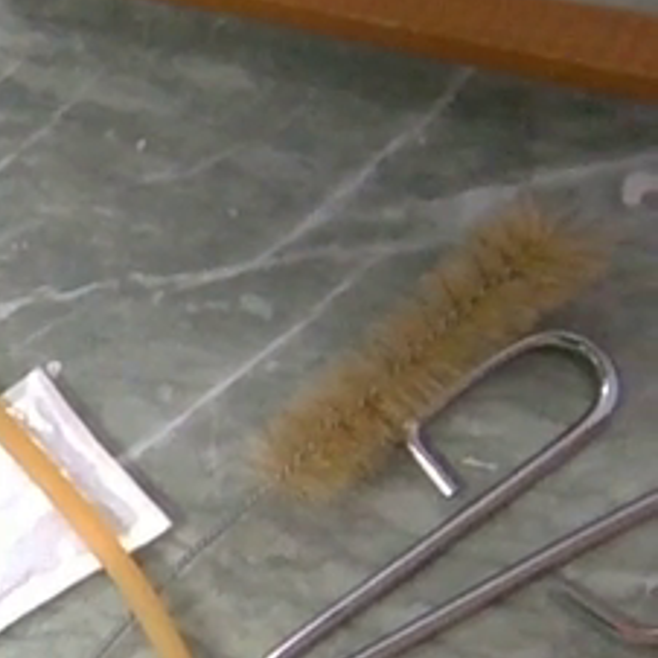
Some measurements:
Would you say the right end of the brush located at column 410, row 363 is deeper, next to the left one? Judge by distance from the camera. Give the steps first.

Ends: right column 566, row 222; left column 275, row 488
Axis, left to right (right, down, forward): x=0.63, y=-0.71, z=0.33
Result: yes

